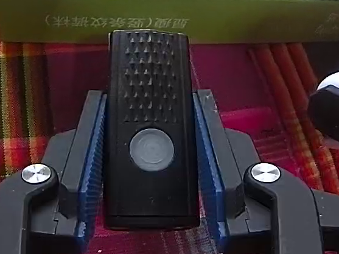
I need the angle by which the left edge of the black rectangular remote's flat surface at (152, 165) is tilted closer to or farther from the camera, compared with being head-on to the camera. 7 degrees closer
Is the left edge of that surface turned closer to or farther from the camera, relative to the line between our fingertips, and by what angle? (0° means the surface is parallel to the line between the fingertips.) 5 degrees closer
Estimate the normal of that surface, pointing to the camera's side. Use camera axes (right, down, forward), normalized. x=0.16, y=-0.20, z=-0.97
